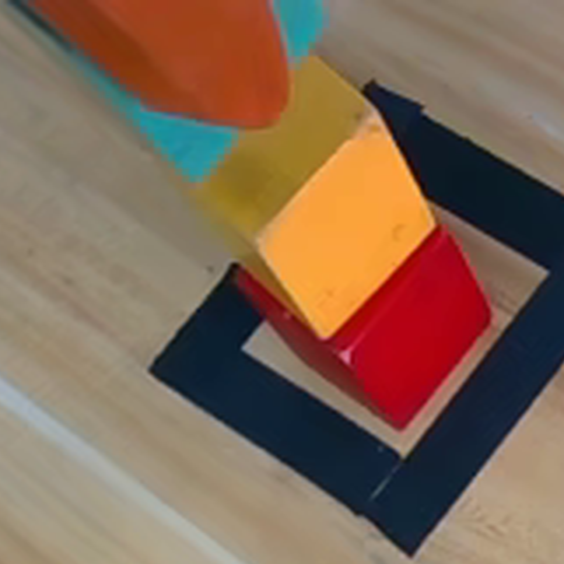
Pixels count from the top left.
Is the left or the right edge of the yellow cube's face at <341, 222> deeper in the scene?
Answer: Right
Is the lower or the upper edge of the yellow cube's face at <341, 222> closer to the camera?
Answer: Upper
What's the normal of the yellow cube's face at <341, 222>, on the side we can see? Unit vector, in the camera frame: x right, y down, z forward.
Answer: (0.57, 0.48, -0.67)
